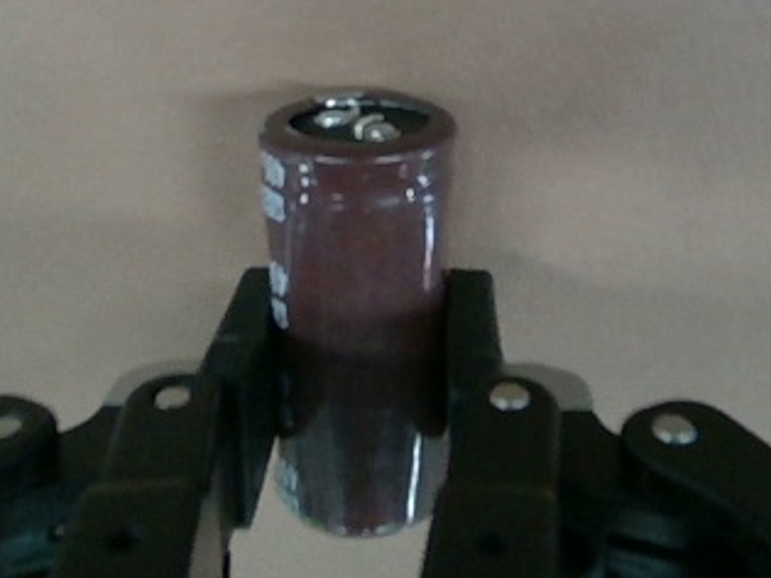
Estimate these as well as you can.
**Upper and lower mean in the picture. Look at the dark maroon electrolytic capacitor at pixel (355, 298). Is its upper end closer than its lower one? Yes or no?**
Yes.

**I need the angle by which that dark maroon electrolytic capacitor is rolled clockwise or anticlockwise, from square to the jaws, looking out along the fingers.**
Anticlockwise by 1°.

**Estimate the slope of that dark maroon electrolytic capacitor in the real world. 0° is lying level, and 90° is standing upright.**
6°.

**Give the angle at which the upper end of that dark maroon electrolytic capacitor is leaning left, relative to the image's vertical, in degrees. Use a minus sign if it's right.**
3

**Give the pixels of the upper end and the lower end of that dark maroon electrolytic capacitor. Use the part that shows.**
(344, 88) and (367, 535)

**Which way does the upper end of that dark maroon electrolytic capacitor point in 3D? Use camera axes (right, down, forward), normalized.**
[-0.05, -0.91, -0.41]

